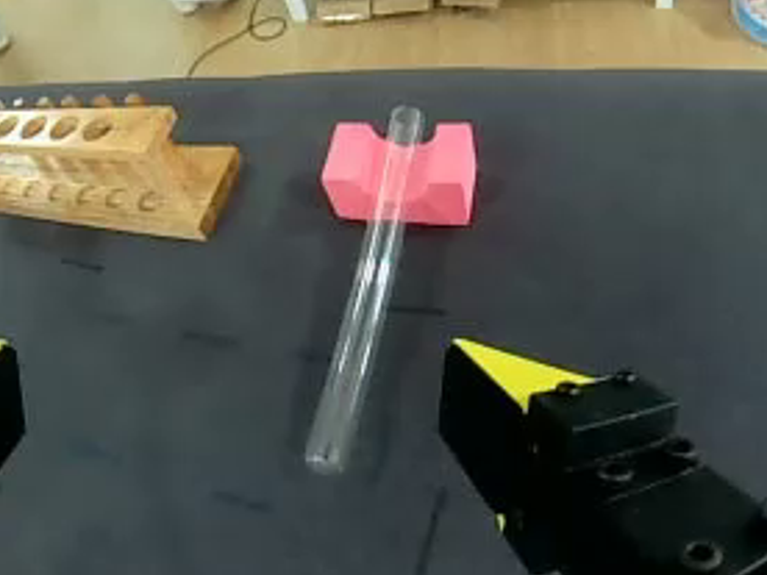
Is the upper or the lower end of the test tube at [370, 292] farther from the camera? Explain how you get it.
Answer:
Ends: lower [322, 473]; upper [408, 107]
Axis, upper to lower (right, down, forward): x=-0.20, y=0.93, z=-0.31
Result: The upper end.
